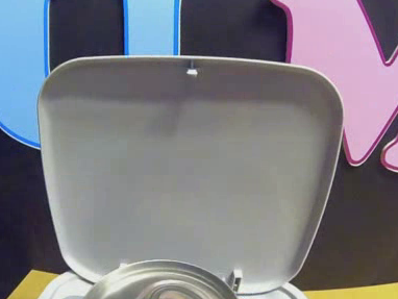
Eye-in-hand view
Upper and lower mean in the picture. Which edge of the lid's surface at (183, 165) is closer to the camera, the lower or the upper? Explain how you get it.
Normal (right, down, forward): [0.01, 0.36, -0.93]
Result: upper

